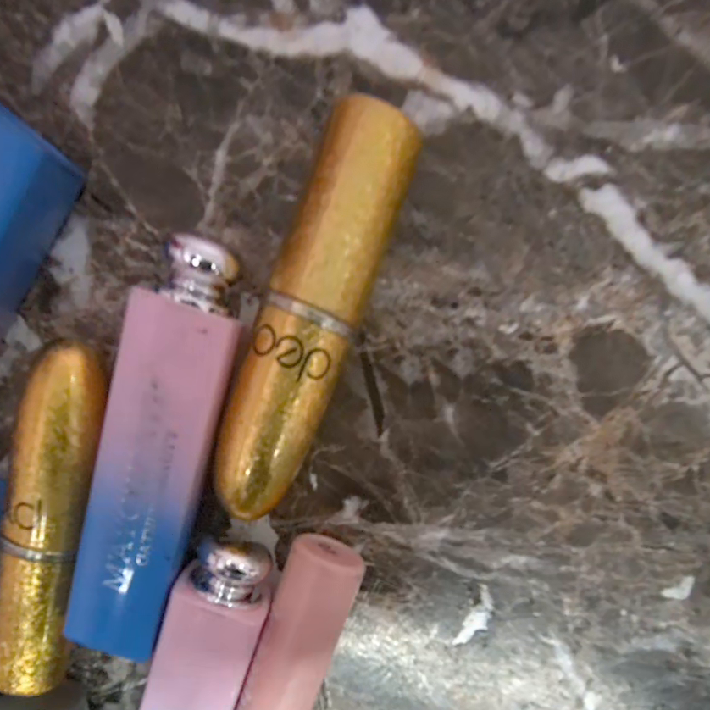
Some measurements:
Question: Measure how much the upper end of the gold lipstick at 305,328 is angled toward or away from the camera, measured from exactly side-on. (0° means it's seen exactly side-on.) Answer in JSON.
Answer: {"direction": "away", "degrees": 1}

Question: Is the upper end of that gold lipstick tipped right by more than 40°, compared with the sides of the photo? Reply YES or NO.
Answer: NO

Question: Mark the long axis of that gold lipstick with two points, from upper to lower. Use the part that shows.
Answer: 388,104 and 235,517

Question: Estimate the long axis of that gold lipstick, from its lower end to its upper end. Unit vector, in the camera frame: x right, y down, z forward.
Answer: [0.39, -0.92, 0.01]

